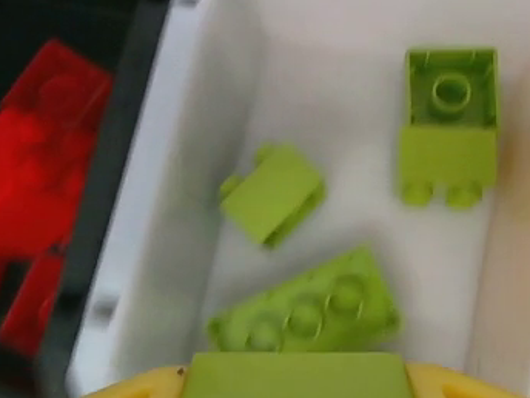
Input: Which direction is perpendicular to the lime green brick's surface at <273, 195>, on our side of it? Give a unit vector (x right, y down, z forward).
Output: (-0.12, -0.19, -0.98)
